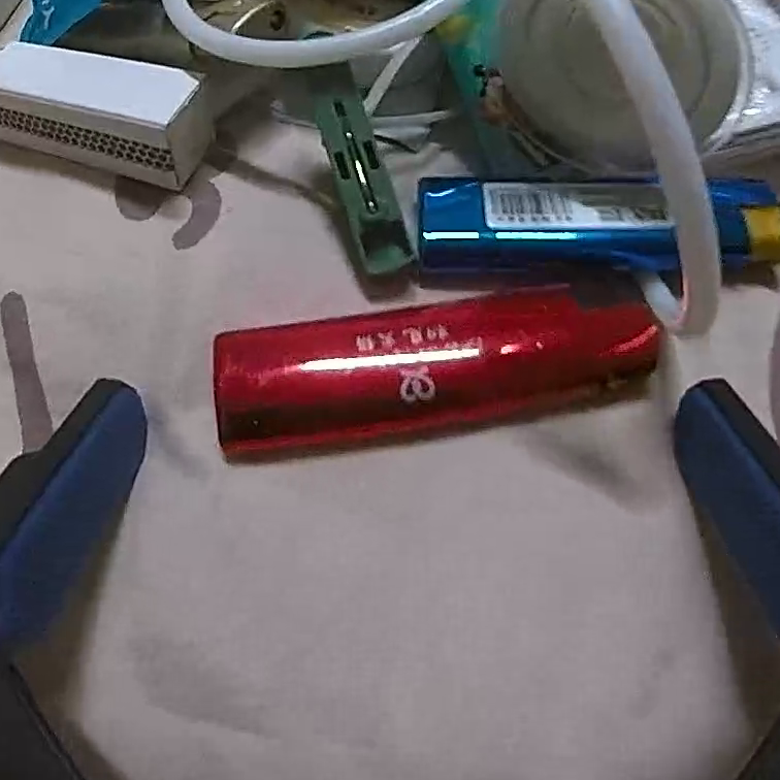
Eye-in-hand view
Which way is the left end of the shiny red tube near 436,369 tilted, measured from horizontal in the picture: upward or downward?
Down.
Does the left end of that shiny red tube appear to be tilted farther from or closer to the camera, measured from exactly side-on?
Closer.
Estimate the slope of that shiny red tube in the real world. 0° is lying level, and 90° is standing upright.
1 deg.
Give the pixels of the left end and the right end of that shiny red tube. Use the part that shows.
212,400 and 657,324
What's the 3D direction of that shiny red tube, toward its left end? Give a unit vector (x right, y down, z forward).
(-0.98, 0.16, -0.09)
